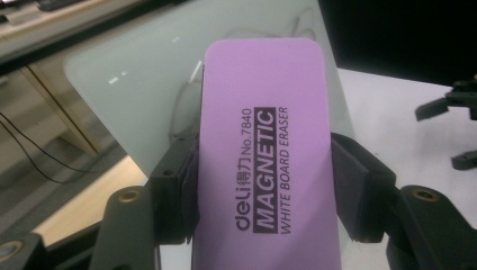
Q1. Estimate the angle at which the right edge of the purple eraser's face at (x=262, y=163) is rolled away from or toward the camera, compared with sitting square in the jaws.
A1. 1 degree toward the camera.

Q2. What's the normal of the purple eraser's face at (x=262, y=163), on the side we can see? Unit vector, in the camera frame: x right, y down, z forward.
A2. [-0.03, -0.19, -0.98]

